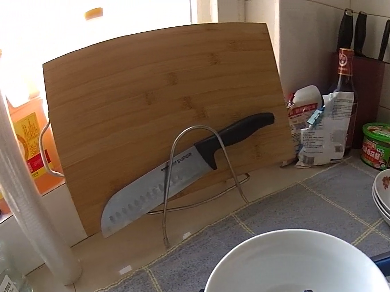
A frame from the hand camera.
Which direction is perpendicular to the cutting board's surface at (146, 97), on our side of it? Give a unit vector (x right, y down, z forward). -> x=0.30, y=-0.05, z=-0.95
